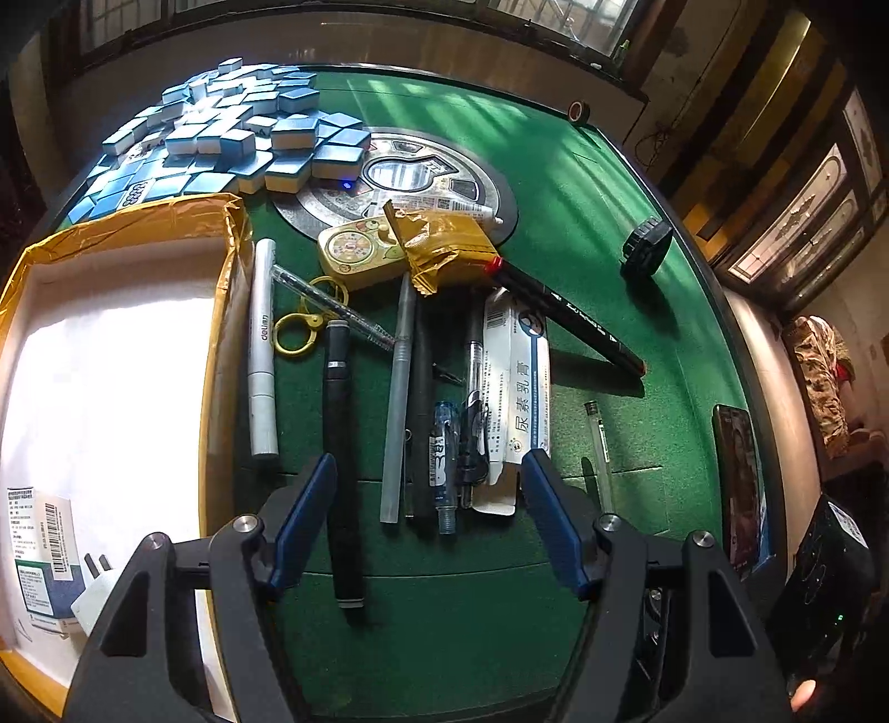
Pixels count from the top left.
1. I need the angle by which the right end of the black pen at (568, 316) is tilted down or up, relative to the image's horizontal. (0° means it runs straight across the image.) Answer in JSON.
{"direction": "down", "degrees": 36}
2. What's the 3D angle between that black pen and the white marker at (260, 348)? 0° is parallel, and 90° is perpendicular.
57°
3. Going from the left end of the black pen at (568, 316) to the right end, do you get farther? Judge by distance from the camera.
yes
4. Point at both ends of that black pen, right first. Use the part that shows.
(643, 375) and (487, 262)
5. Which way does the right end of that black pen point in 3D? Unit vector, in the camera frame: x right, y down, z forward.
x=0.86, y=0.47, z=0.21
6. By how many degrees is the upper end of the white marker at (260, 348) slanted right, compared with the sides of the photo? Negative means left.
0
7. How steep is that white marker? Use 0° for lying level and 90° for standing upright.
0°
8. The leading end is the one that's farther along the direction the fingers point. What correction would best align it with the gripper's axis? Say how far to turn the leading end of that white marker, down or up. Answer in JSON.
{"turn": "down", "degrees": 50}
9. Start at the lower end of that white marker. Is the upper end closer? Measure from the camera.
no
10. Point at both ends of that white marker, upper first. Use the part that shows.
(266, 238) and (266, 459)
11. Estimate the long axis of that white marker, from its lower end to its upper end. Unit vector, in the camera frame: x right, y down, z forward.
x=-0.25, y=-0.88, z=0.40
